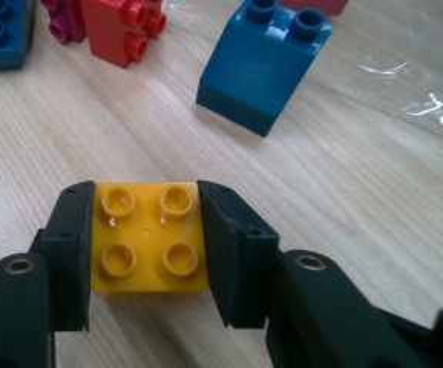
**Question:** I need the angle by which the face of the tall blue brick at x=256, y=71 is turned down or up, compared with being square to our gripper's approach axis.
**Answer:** 3 degrees down

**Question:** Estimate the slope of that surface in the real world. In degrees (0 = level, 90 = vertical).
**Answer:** 47 degrees

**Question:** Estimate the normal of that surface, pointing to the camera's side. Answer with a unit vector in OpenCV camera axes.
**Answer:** (-0.20, 0.30, -0.93)

